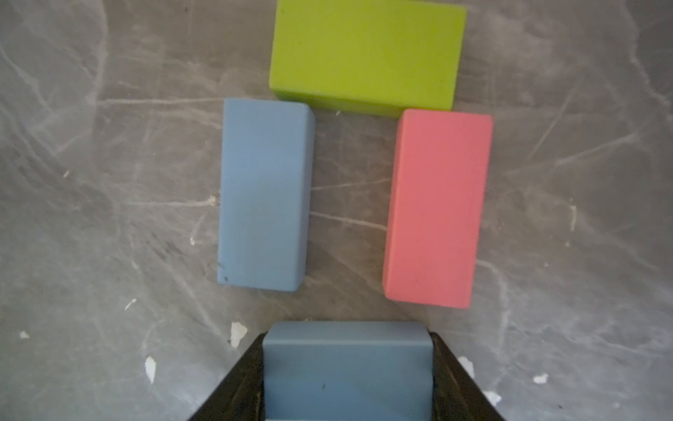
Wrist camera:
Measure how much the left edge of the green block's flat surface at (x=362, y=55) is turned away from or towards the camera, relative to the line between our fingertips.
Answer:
Away by 3°.
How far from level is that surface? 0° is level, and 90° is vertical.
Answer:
2°.
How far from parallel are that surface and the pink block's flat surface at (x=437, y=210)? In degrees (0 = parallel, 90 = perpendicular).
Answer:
1°.
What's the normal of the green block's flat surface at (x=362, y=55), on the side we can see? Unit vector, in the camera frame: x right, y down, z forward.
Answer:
(-0.09, 0.10, -0.99)
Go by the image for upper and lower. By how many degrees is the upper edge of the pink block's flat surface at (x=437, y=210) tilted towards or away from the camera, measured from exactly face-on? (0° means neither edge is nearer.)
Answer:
Towards by 5°.
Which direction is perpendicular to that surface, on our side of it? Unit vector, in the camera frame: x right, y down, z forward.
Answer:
(-0.09, 0.09, -0.99)
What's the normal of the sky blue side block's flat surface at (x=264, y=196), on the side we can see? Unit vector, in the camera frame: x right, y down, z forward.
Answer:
(-0.07, 0.09, -0.99)
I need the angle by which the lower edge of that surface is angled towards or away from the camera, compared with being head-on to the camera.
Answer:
Away by 2°.
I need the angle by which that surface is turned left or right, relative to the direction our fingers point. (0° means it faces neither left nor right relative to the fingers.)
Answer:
Left by 2°.
